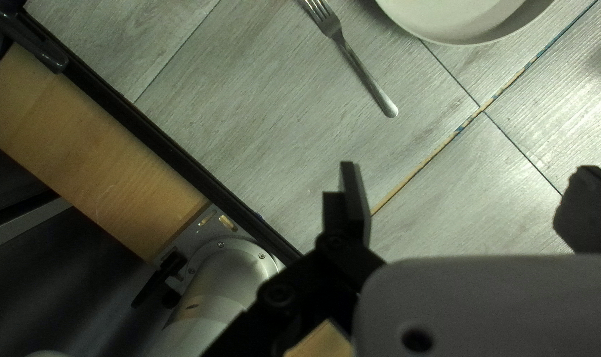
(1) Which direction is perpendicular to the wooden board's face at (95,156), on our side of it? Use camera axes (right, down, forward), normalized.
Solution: [-0.03, 0.25, -0.97]
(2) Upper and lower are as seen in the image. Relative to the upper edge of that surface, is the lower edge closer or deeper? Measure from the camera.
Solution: deeper
